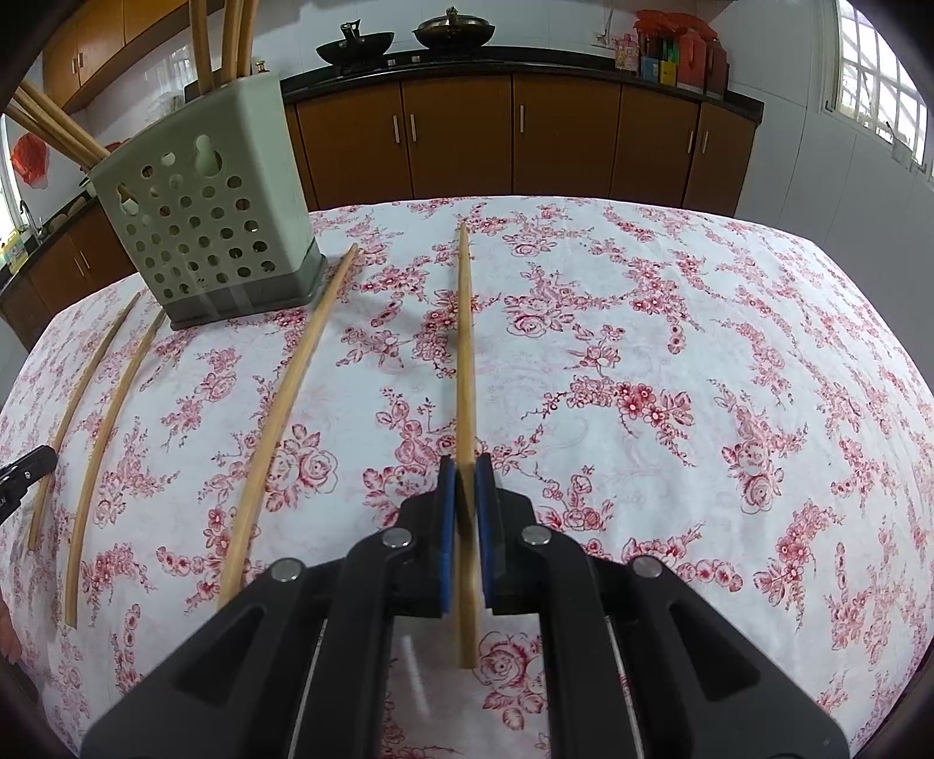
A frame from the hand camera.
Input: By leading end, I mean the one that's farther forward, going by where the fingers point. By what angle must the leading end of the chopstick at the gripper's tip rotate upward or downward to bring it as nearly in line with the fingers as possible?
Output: Turn it downward by 35 deg.
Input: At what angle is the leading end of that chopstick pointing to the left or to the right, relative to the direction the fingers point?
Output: To the left by 1 deg.
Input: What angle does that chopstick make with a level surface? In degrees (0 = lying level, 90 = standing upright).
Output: 1 deg.
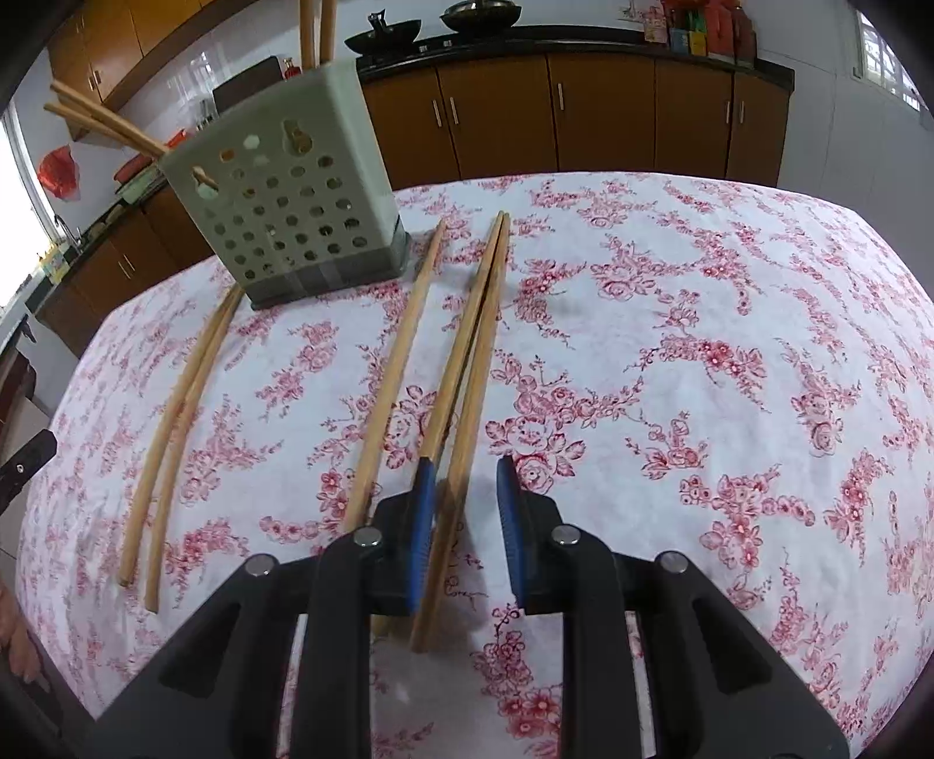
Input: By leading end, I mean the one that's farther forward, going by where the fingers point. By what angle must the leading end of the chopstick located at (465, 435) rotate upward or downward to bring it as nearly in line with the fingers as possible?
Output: Turn it downward by 40 deg.
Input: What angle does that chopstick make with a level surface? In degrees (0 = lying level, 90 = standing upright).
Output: 0 deg.
